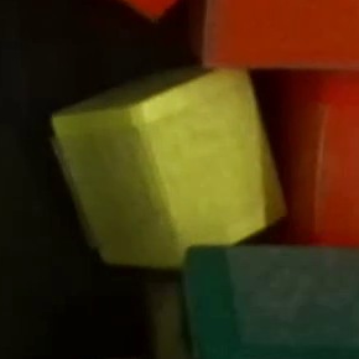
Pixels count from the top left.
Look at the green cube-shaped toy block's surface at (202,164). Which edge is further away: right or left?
The right edge
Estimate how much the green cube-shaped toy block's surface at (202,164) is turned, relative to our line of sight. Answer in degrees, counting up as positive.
-10
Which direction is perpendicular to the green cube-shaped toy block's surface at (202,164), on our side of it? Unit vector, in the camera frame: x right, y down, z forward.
x=0.46, y=0.16, z=-0.87
